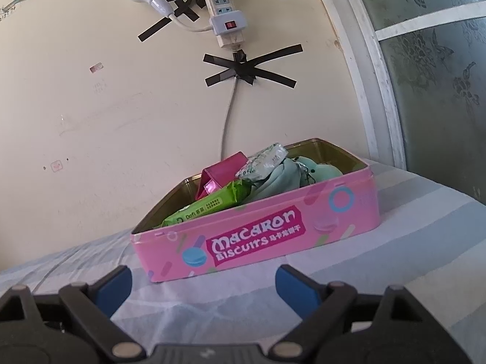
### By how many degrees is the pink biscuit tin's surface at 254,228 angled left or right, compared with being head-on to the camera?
left by 1 degree

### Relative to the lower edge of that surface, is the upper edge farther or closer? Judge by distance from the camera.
closer

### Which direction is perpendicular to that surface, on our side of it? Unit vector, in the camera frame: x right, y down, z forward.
x=-0.06, y=0.27, z=-0.96

